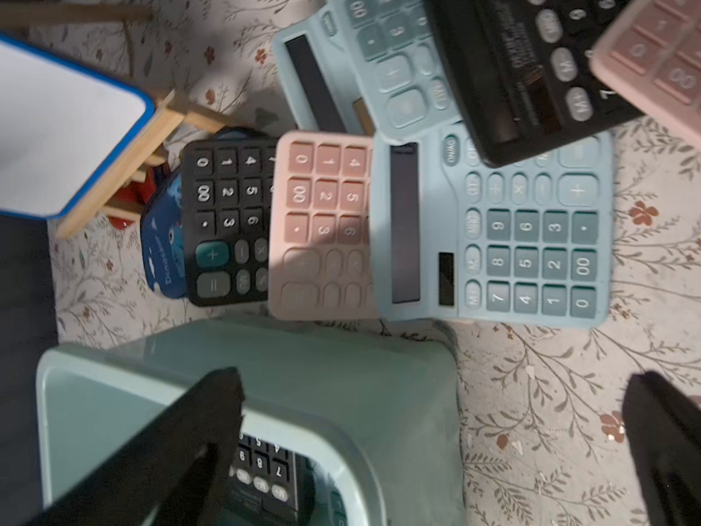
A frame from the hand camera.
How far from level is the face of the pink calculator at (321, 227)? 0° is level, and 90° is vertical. 39 degrees
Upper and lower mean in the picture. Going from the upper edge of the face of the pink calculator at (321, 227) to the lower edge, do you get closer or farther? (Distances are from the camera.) farther
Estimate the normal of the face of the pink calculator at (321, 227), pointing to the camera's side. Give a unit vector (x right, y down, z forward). x=0.02, y=0.32, z=-0.95
